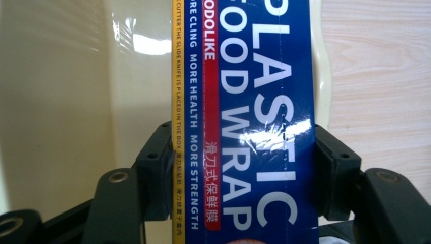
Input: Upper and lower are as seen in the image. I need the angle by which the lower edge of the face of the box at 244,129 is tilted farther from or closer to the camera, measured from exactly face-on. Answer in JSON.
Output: {"direction": "closer", "degrees": 2}
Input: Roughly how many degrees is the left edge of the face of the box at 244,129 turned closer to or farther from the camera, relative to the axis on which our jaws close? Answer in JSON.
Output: {"direction": "closer", "degrees": 2}
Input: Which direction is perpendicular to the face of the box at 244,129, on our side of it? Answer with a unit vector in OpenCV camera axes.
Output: (0.04, -0.07, -1.00)
